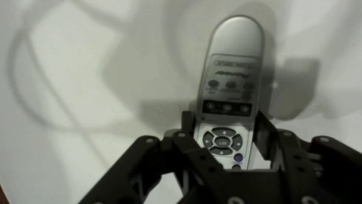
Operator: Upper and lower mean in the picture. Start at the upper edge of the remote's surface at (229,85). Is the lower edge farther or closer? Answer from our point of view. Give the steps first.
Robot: Normal (right, down, forward): x=-0.06, y=0.26, z=-0.96
Result: farther
